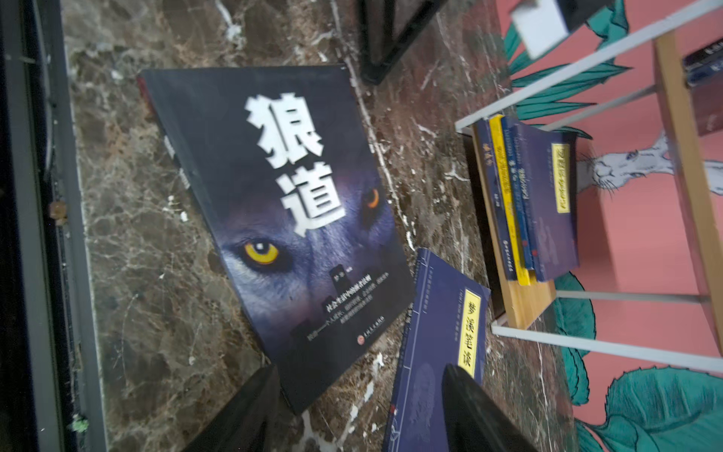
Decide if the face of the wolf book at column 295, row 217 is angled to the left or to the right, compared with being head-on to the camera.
to the right
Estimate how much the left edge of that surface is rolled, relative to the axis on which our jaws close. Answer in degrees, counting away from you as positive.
-39
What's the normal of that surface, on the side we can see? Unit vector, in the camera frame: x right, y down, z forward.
x=0.64, y=-0.15, z=-0.75
